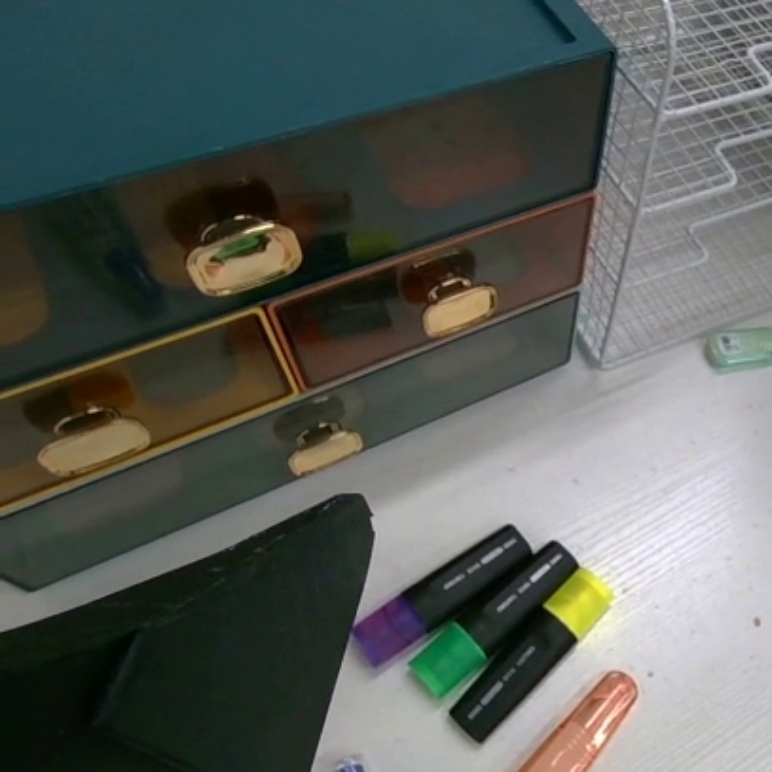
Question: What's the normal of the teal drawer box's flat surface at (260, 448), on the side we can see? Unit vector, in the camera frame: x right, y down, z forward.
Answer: (0.38, 0.75, -0.53)

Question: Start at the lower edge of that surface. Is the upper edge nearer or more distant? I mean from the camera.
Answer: Nearer.

